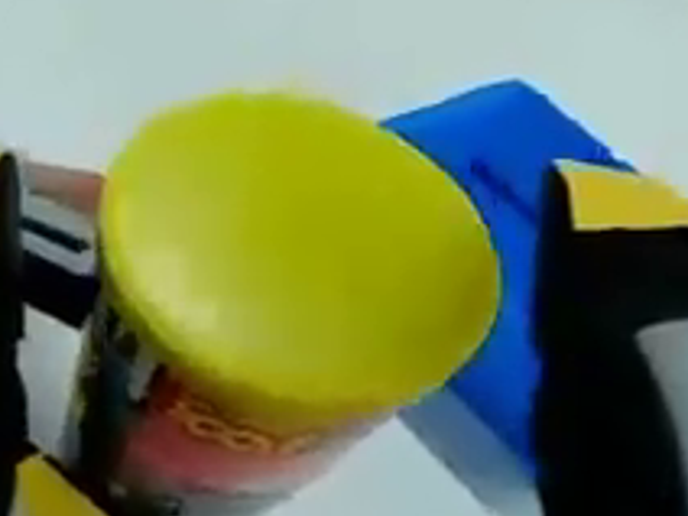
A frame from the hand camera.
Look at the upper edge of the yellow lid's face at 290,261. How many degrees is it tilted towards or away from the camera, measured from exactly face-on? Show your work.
Normal (right, down, forward): [0.37, -0.45, -0.81]
Result: Away from the camera by 28°.
